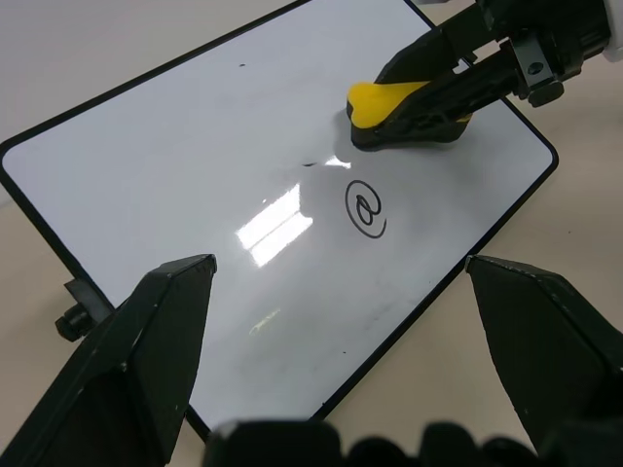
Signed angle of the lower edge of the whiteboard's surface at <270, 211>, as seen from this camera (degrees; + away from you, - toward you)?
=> -23
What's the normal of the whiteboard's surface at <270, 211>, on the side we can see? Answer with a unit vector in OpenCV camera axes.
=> (0.22, -0.34, -0.91)
